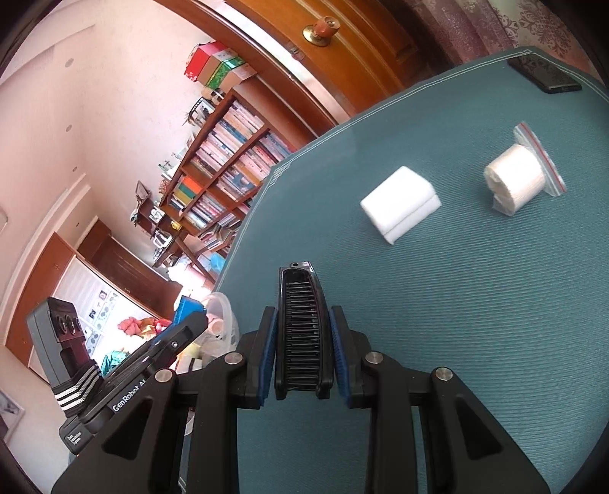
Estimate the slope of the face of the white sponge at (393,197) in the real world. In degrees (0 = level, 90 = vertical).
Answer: 5 degrees
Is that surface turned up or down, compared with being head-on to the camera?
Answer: up
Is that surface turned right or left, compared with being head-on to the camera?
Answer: left
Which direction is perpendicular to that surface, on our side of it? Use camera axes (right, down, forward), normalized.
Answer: (-0.67, -0.48, -0.56)
